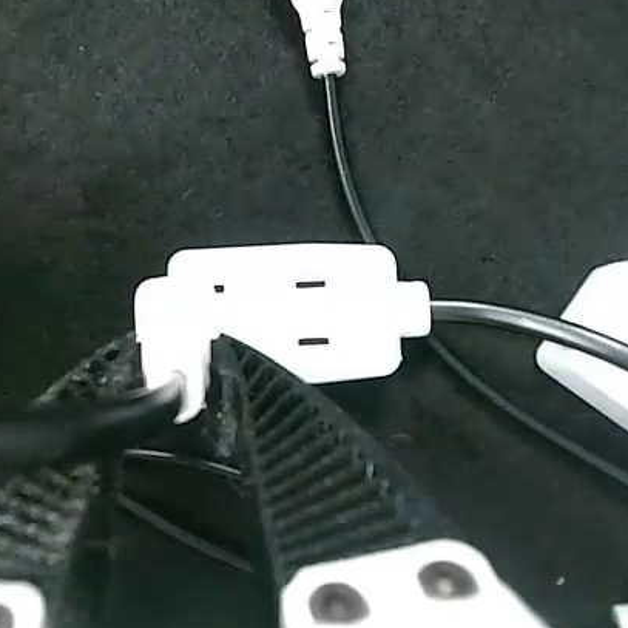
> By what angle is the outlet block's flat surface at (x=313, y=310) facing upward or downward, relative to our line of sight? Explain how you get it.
Normal (right, down, forward): x=0.27, y=-0.04, z=-0.96
Result: 3 degrees up
